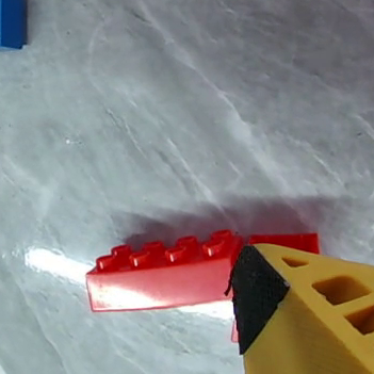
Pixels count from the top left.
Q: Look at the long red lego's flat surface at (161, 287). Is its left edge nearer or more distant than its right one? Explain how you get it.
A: Normal (right, down, forward): x=-0.25, y=0.22, z=-0.94
Result: More distant.
